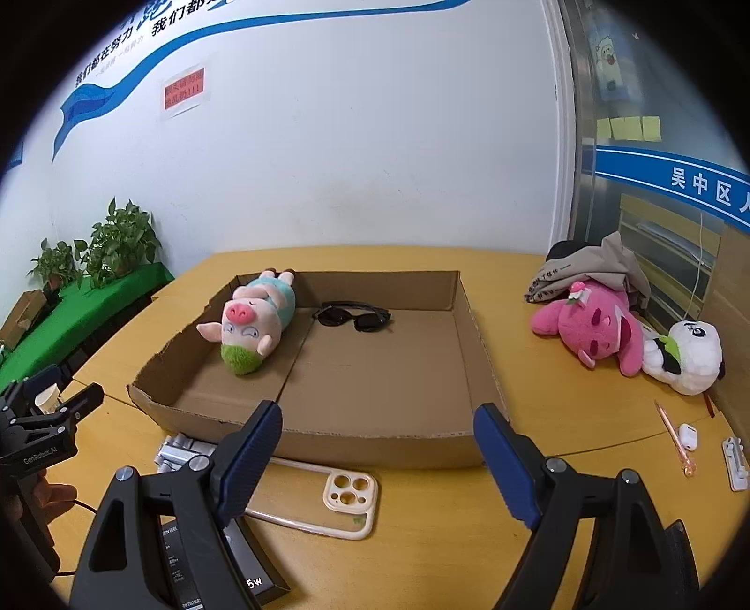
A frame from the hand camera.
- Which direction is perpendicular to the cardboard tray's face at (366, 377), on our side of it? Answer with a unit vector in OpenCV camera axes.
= x=-0.02, y=-0.87, z=-0.49
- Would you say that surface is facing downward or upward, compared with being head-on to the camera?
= up
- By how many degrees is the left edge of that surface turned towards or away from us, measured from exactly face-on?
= away by 3°
